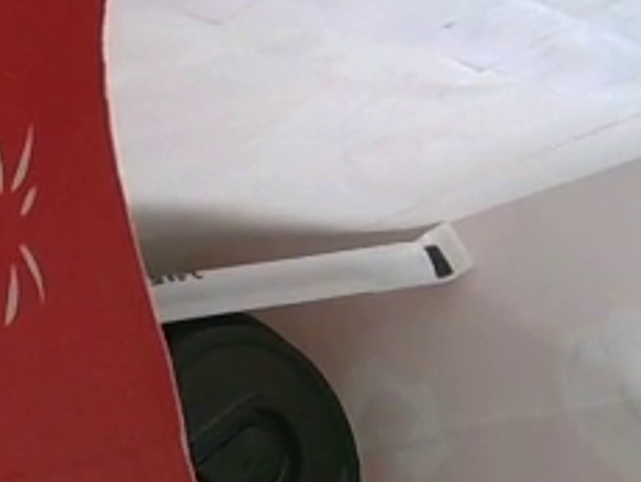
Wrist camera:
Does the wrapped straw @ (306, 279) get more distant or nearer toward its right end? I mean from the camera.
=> more distant
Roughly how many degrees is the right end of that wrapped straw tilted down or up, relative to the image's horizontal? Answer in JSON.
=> {"direction": "up", "degrees": 9}
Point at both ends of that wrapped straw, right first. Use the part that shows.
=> (469, 254) and (153, 303)
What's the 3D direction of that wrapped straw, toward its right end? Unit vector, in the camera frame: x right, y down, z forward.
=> (0.92, -0.14, 0.36)
